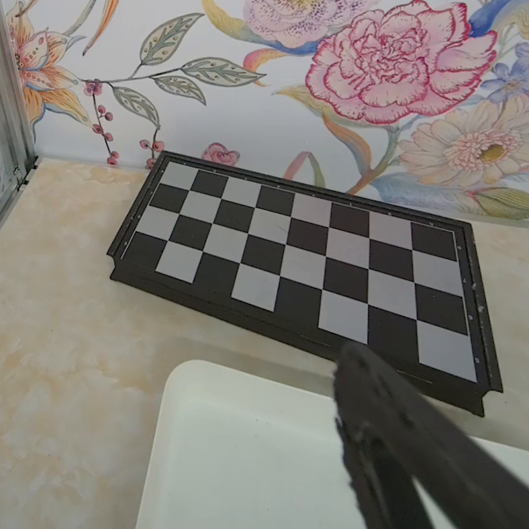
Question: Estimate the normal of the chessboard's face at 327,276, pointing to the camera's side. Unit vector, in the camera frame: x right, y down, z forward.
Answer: [0.13, -0.61, -0.78]

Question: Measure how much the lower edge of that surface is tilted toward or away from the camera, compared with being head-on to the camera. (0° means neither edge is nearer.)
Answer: Toward by 38°.

